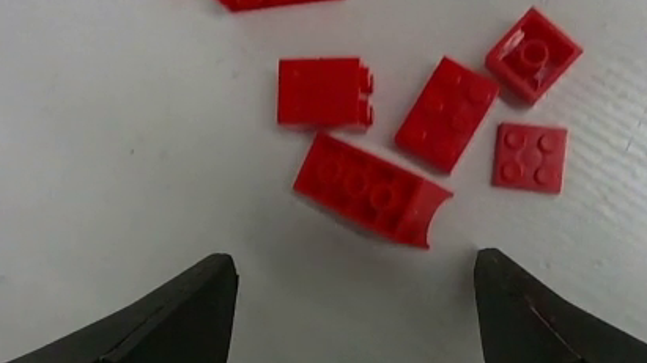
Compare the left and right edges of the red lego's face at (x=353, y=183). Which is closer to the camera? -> the right edge
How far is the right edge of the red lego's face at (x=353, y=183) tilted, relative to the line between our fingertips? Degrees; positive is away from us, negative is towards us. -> -20
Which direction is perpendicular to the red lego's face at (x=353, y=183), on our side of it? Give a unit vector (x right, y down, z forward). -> (-0.42, -0.17, -0.89)
